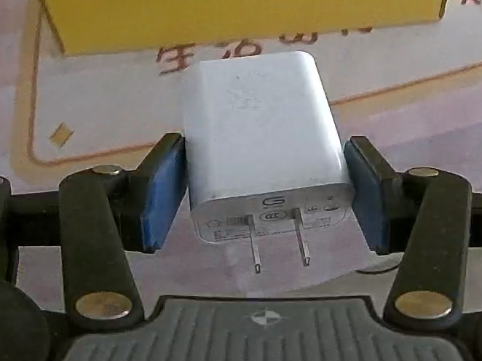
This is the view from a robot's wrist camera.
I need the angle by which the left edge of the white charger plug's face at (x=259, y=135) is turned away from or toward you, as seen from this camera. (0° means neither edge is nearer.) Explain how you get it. Normal (right, down, forward): x=-0.05, y=-0.56, z=-0.83
Result: 2° away
